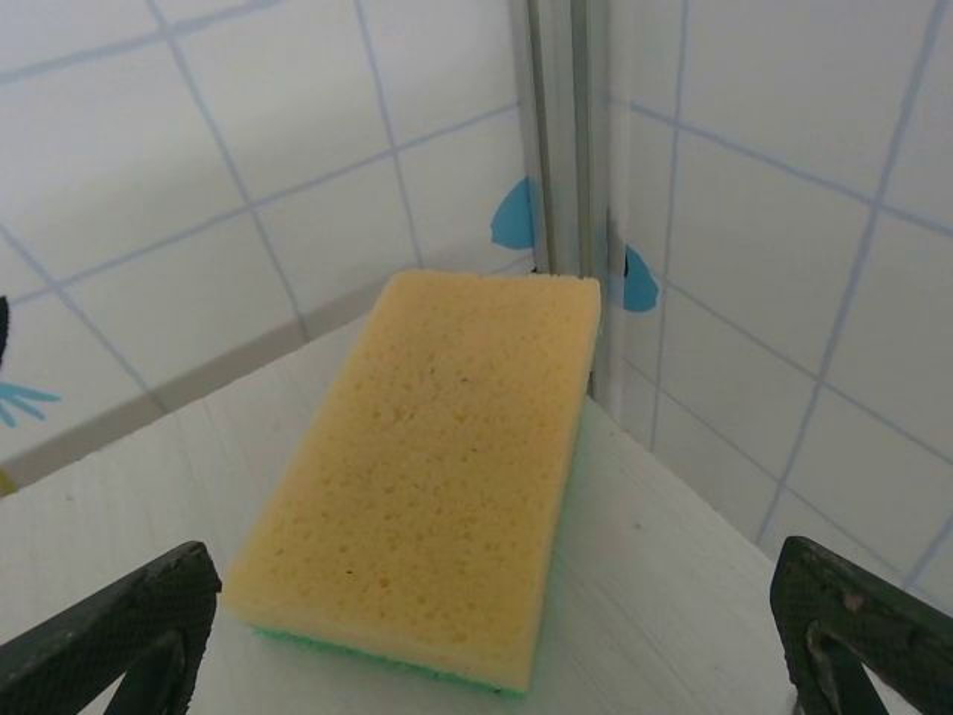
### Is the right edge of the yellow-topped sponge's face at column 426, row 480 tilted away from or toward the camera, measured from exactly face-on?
toward

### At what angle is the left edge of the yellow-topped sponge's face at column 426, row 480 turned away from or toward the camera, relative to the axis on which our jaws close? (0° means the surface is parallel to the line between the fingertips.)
8° away

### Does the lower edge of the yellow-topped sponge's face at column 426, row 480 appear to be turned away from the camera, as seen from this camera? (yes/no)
no

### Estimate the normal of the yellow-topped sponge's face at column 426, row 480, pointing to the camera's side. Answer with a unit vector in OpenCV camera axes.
x=-0.15, y=-0.68, z=-0.71

